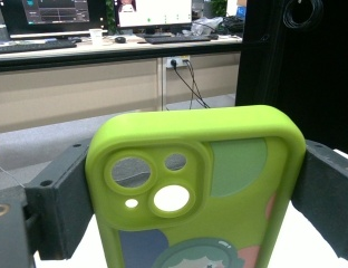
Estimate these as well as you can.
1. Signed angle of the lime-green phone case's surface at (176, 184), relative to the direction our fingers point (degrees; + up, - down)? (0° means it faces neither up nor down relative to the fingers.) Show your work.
Normal (right, down, forward): (0.13, 0.41, -0.90)
Fingers: (0.00, -0.30, 0.95)
Result: -7
